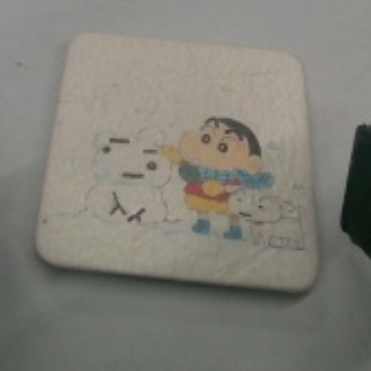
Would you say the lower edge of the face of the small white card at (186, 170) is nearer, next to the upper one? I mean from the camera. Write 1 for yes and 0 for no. 1
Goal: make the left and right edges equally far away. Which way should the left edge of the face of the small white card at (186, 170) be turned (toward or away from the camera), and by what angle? turn it 10° away from the camera
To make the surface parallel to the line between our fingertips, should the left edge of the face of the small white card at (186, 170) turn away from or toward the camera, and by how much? turn it 1° away from the camera
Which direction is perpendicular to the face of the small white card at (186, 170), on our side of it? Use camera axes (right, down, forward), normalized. (0.16, -0.34, -0.93)
